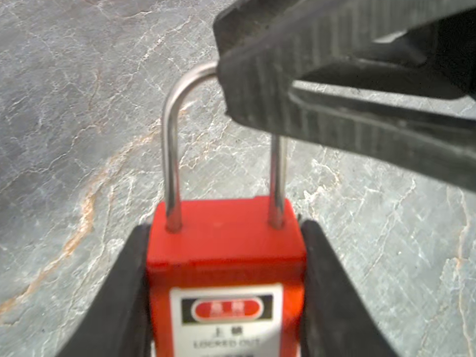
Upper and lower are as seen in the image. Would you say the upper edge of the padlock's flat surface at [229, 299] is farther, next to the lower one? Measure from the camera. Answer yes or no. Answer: No.
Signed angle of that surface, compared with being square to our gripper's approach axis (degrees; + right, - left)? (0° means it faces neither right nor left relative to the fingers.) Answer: 2
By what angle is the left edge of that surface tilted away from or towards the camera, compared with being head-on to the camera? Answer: 6° towards.
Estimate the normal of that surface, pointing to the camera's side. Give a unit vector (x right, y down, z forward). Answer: x=0.09, y=0.55, z=-0.83
